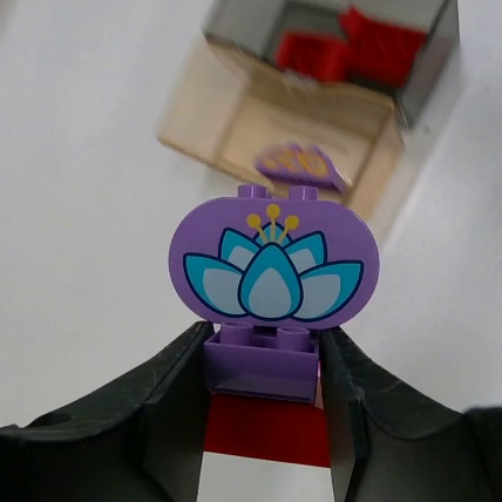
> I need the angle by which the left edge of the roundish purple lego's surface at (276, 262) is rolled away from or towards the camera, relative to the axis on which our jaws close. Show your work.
Normal (right, down, forward): (-0.17, 0.05, -0.98)
Line between the fingertips: (1.00, -0.01, -0.07)
Result: 6 degrees away.
